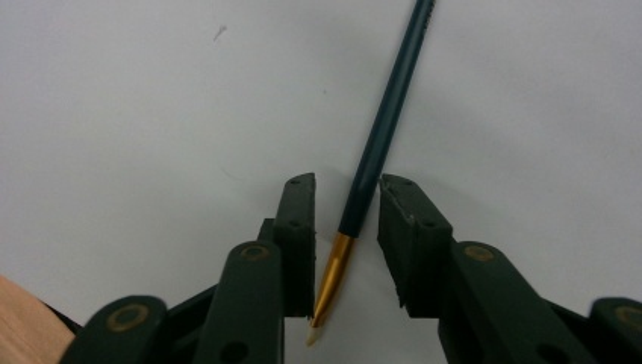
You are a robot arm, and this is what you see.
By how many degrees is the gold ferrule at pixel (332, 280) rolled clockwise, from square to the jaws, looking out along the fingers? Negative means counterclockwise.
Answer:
17
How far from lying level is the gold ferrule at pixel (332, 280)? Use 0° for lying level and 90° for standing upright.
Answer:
2 degrees.
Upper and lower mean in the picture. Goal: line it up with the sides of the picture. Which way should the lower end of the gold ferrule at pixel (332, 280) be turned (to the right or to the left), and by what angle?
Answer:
Turn it right by 18 degrees.
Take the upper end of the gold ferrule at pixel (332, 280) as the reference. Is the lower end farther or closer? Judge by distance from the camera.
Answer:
Farther.
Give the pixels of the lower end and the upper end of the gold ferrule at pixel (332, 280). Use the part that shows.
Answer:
(316, 328) and (346, 235)
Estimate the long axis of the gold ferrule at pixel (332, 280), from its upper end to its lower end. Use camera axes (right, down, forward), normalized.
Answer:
[-0.29, 0.94, 0.16]
